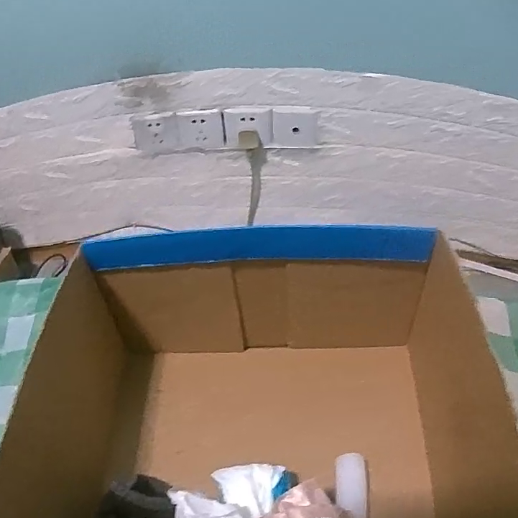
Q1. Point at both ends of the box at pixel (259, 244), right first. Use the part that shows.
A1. (436, 247) and (82, 259)

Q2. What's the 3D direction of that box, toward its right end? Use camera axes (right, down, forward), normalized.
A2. [1.00, -0.04, -0.07]

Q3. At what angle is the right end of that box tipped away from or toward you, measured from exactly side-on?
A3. toward me by 5°

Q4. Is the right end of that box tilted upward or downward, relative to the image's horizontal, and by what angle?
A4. upward by 2°

